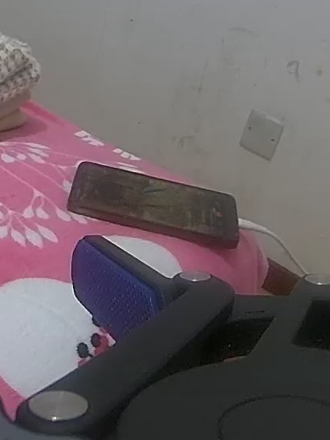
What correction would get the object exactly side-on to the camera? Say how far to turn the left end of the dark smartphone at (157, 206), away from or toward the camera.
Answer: turn it 6° away from the camera
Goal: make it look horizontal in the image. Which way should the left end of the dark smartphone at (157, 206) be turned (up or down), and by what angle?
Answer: turn it 13° down
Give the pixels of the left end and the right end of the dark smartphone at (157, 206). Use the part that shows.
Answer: (71, 185) and (242, 225)
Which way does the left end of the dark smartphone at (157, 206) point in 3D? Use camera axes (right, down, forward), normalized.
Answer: (-0.96, -0.23, -0.12)
